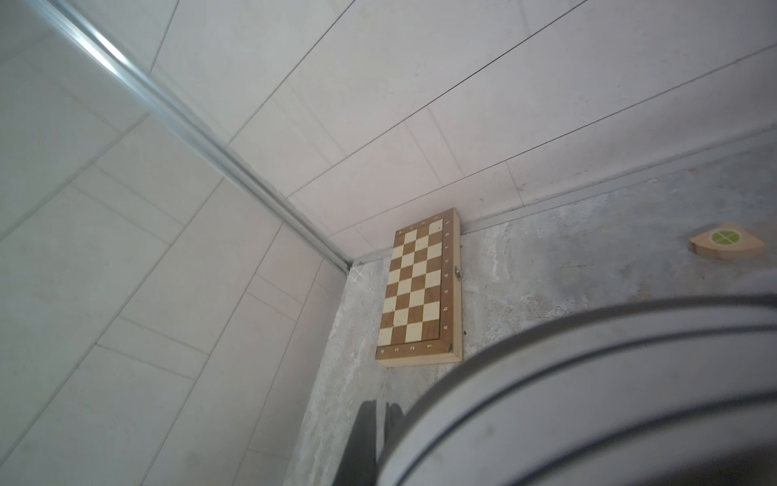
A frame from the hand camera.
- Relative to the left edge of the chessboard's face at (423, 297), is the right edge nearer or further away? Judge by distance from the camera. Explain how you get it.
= Normal (right, down, forward): x=-0.58, y=-0.59, z=-0.56
Result: nearer
